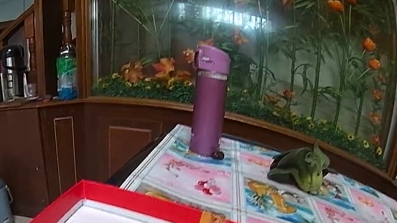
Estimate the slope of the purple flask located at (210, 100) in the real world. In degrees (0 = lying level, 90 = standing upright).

85 degrees

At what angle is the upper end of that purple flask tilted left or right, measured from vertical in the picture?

5 degrees right

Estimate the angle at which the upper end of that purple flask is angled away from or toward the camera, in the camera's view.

6 degrees toward

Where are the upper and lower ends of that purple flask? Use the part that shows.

(213, 45) and (204, 156)

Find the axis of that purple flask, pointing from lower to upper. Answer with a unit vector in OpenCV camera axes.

(0.12, -0.98, -0.15)

